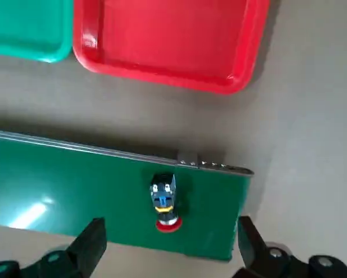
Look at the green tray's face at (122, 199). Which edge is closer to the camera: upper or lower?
The upper edge.

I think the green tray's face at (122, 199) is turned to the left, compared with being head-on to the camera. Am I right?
Yes.

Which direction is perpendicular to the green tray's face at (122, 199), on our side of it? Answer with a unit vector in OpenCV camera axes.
x=-0.07, y=0.24, z=-0.97

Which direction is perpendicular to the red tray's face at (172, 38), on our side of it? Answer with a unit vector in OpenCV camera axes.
x=-0.09, y=0.26, z=-0.96

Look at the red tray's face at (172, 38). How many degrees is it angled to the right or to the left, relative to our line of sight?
5 degrees to the left.

